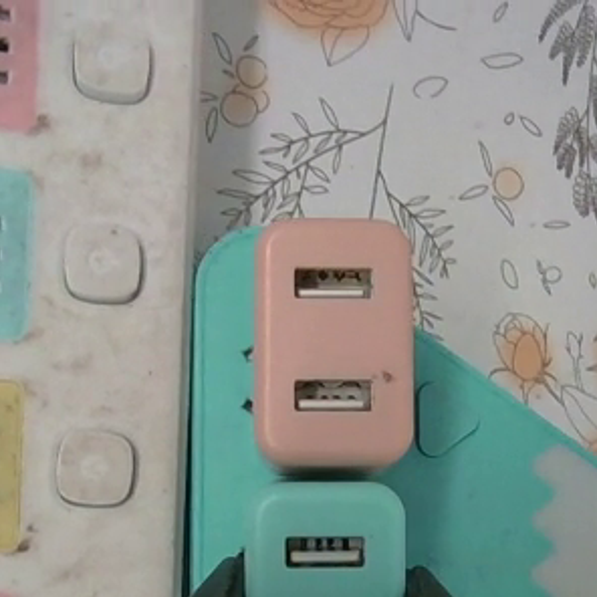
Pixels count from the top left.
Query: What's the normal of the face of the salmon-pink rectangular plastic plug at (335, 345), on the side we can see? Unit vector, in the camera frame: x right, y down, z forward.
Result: (0.07, -0.24, -0.97)
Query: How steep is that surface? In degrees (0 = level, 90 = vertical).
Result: 10°.
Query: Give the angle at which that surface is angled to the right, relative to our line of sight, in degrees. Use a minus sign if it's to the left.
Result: 7
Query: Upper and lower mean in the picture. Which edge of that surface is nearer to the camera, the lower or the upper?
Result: Lower.
